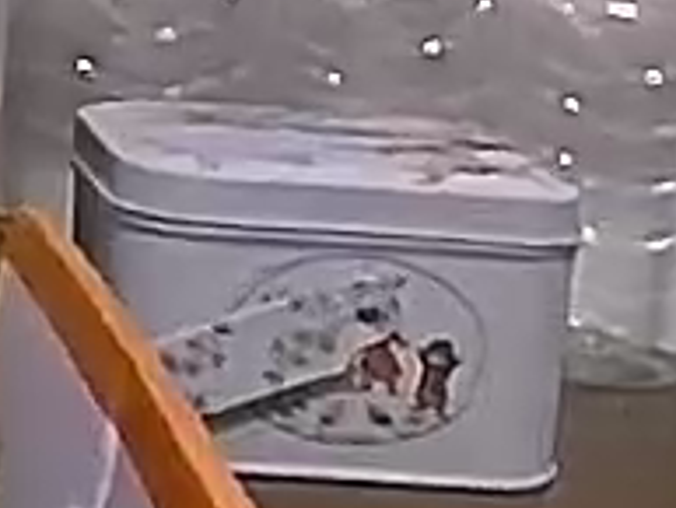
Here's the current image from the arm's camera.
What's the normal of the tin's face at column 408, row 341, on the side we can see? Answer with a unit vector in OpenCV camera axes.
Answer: [0.28, 0.18, -0.94]
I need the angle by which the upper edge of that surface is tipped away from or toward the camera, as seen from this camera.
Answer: Toward the camera by 13°.
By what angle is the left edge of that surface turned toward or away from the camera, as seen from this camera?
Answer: Toward the camera by 18°.
